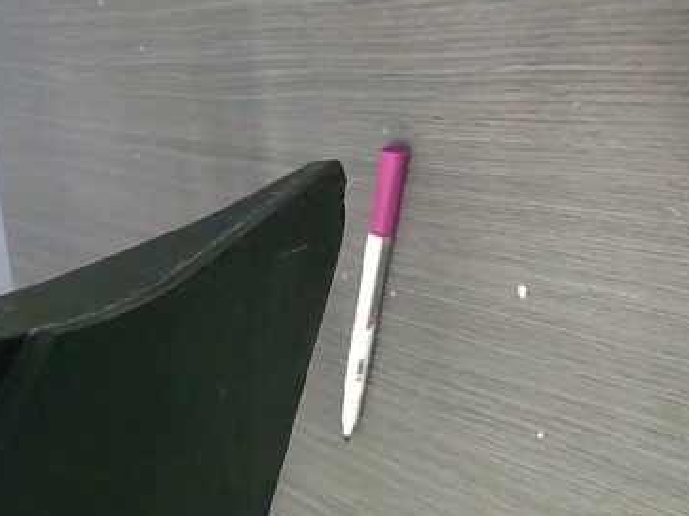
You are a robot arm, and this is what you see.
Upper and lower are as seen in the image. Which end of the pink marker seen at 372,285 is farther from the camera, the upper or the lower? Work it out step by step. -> Ends: upper 395,145; lower 346,439
Axis, lower to upper (right, down, forward): [0.10, -0.82, -0.57]
Result: the lower end
